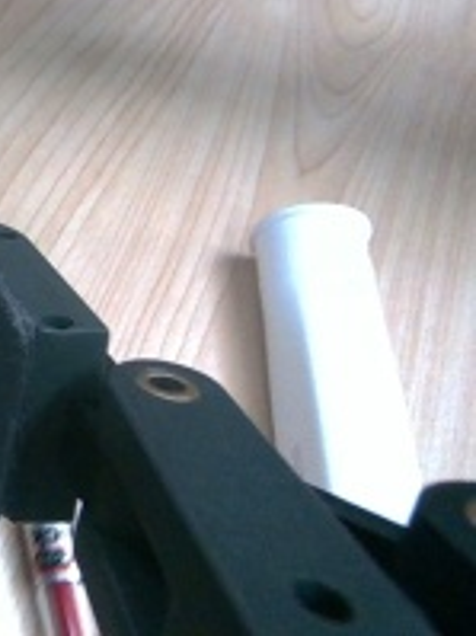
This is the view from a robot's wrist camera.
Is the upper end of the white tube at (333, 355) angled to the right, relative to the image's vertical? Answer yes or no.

no

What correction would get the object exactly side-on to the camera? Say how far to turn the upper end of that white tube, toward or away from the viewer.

turn it 27 degrees toward the viewer

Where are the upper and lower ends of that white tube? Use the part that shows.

(310, 203) and (358, 519)

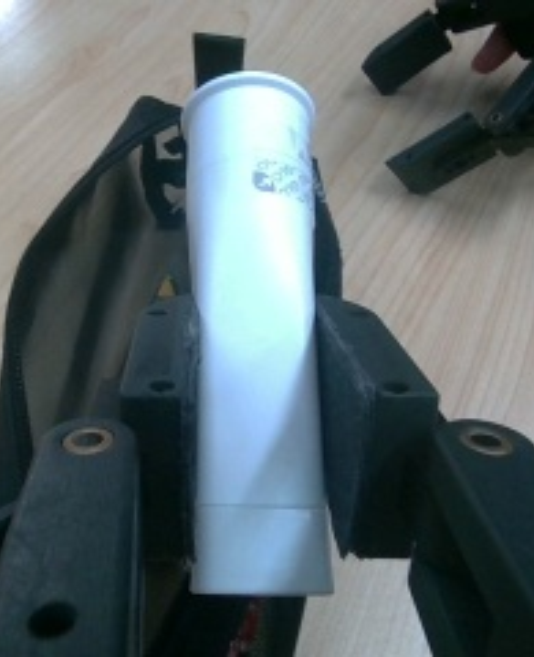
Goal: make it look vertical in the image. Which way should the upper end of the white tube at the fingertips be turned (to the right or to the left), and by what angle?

turn it 3 degrees to the right

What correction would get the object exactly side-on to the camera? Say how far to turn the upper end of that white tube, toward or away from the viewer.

turn it 23 degrees toward the viewer

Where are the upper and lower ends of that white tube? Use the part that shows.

(243, 73) and (267, 593)

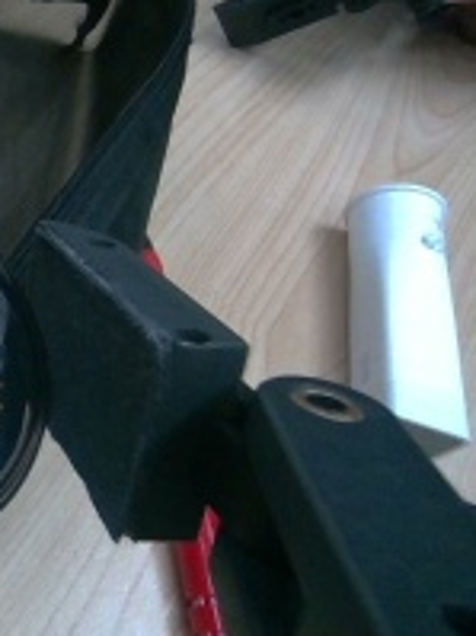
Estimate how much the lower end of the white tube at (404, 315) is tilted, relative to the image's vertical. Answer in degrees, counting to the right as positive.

9

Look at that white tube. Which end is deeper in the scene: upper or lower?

the upper end

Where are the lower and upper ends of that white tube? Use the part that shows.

(426, 451) and (385, 186)

